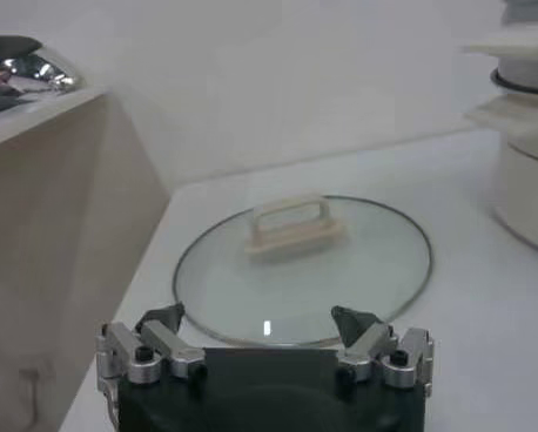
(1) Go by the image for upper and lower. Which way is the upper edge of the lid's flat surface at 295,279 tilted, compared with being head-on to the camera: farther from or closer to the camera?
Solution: farther
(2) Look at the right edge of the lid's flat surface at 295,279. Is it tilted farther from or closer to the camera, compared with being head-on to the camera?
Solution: closer
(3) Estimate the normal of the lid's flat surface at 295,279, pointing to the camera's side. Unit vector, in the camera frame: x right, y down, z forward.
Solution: (-0.17, -0.87, -0.46)
